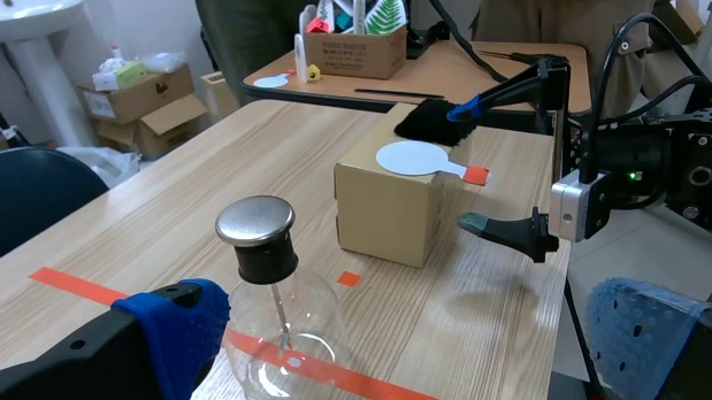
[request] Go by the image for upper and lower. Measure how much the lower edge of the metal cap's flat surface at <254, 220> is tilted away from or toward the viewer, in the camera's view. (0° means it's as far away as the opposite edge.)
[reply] Toward by 54 deg
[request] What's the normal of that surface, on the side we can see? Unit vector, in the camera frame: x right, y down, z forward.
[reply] x=-0.05, y=-0.82, z=-0.57
